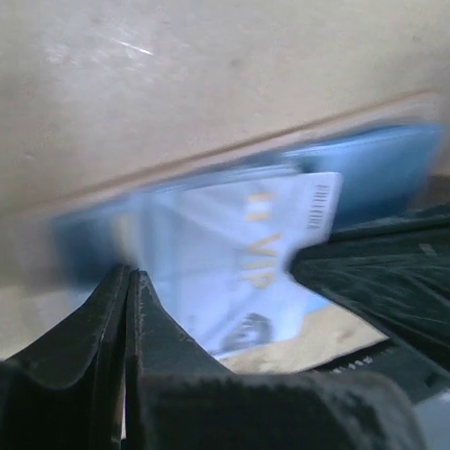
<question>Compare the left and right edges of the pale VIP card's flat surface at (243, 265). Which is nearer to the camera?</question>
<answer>Left.</answer>
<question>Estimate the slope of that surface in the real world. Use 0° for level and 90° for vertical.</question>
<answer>7 degrees.</answer>
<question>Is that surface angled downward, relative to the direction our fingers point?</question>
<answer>No.</answer>
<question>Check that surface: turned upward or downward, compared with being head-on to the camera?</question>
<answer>Down.</answer>
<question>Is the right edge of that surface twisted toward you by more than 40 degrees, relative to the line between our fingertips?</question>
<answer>No.</answer>
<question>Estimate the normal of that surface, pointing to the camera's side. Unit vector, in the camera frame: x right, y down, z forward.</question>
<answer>(0.39, 0.58, -0.71)</answer>
